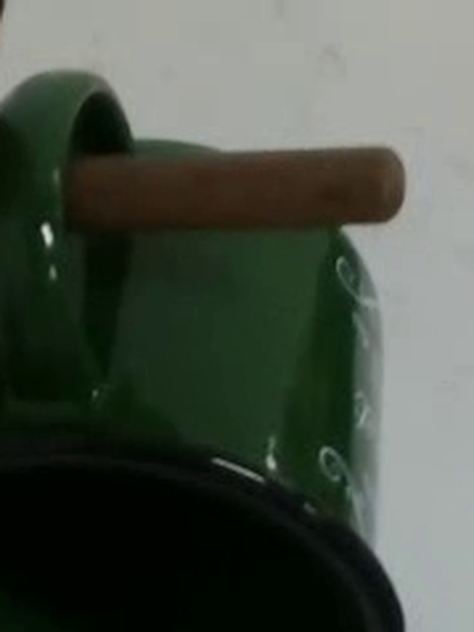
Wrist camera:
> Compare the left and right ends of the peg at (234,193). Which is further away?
The left end
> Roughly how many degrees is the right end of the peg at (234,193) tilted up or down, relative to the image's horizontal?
1° up
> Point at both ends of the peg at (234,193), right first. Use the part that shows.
(404,189) and (67,196)
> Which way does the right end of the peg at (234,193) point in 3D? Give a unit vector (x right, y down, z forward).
(0.94, 0.01, -0.34)
